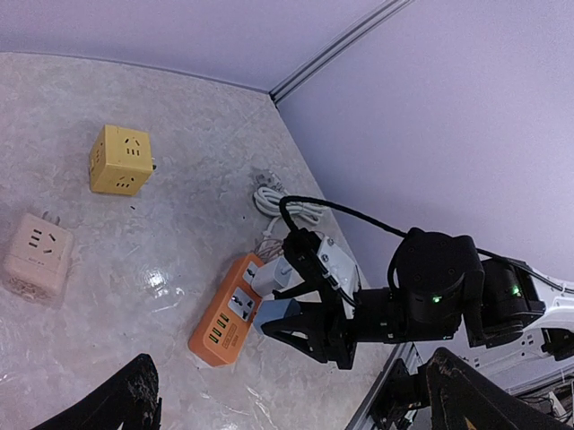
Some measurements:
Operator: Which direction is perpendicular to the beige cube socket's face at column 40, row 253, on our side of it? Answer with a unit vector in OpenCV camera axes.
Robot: (0.73, -0.44, -0.52)
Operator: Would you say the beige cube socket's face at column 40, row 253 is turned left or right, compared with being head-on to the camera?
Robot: right
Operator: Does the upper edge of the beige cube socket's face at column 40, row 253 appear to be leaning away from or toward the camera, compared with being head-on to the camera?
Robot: away
